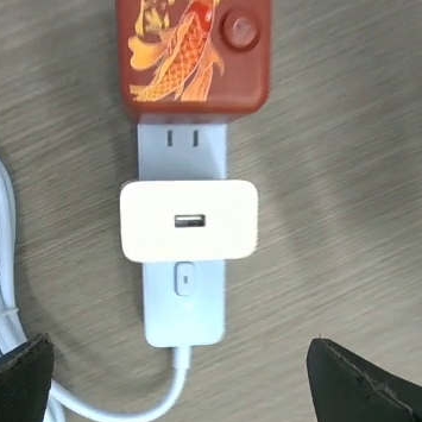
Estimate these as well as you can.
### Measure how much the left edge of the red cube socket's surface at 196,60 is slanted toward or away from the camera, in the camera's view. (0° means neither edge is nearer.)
7° toward.

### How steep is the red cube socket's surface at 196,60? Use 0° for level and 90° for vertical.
4°.

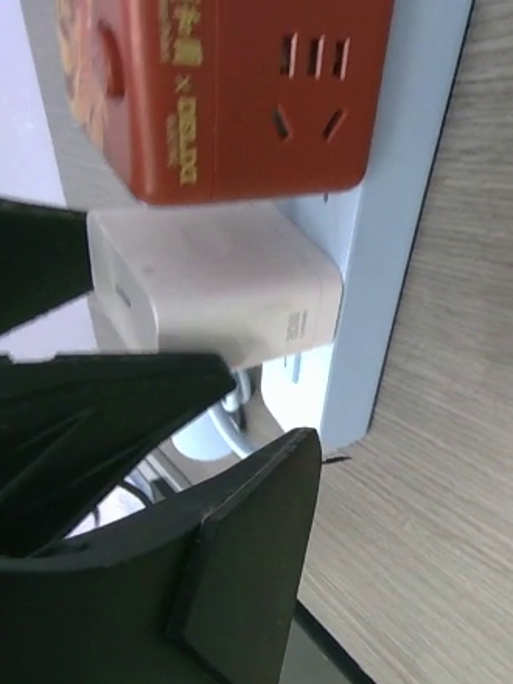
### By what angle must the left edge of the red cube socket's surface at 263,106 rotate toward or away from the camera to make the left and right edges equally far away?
Turn it 23° away from the camera.

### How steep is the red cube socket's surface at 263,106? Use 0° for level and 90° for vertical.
87°.

